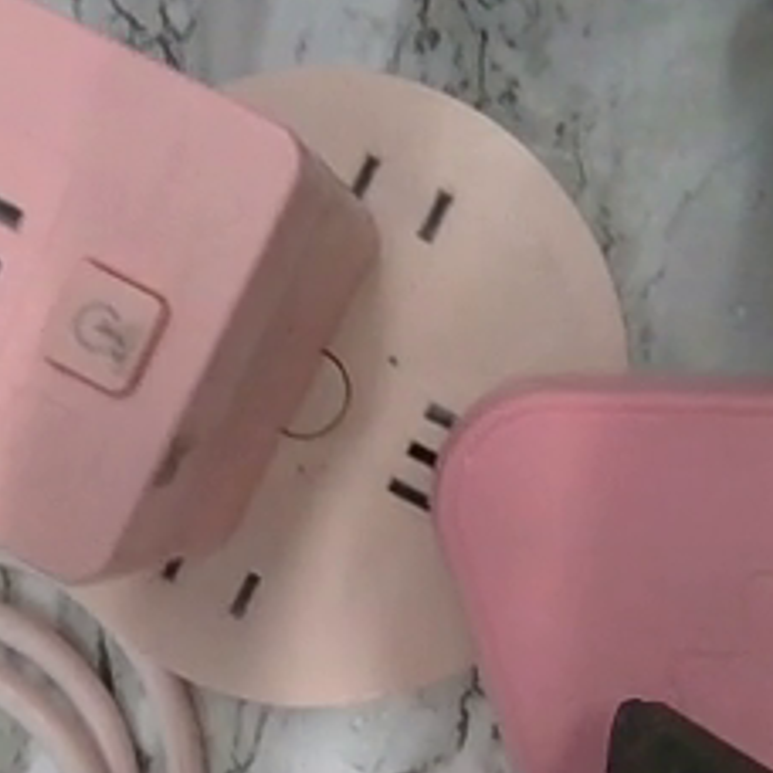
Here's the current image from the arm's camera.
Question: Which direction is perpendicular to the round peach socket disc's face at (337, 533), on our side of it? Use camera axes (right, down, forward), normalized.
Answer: x=-0.25, y=-0.07, z=-0.97

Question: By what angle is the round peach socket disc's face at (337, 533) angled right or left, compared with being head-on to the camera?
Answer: 16 degrees left

